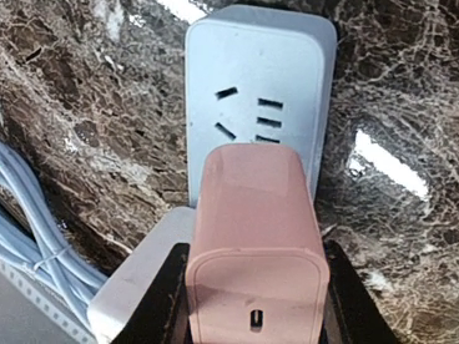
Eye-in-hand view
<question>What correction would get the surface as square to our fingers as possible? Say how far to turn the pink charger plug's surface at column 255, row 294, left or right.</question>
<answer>Turn it left by 2 degrees</answer>
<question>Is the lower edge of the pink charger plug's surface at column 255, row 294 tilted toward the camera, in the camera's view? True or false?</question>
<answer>False</answer>
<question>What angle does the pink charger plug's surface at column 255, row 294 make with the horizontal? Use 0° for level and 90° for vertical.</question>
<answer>23 degrees</answer>
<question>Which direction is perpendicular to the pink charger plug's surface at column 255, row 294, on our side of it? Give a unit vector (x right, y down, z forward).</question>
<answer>(-0.03, 0.47, -0.88)</answer>
